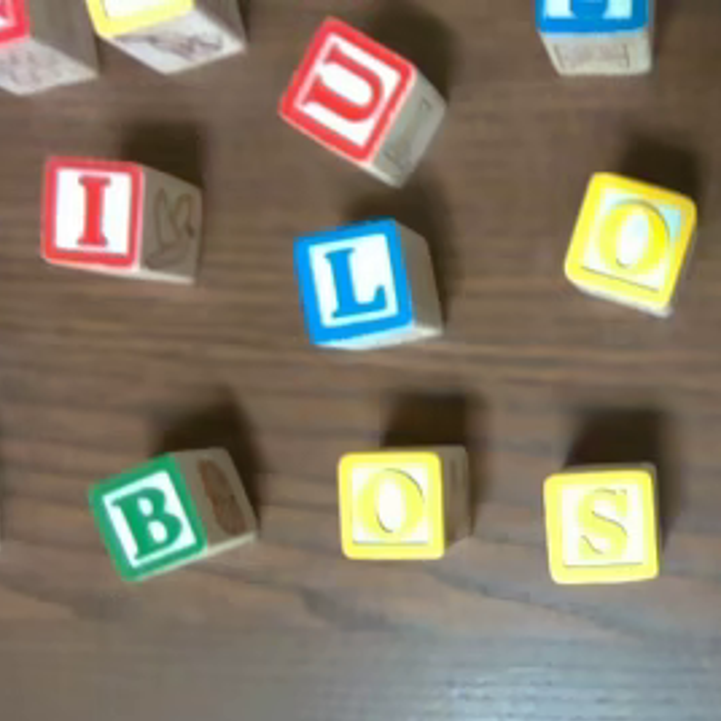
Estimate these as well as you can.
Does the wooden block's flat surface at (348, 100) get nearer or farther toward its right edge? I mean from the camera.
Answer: Nearer
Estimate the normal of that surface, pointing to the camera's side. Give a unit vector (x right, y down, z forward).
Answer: x=-0.37, y=-0.04, z=-0.93
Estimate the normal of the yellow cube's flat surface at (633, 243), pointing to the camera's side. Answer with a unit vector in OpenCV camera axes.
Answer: x=-0.36, y=-0.04, z=-0.93
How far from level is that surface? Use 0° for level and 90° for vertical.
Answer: 0 deg
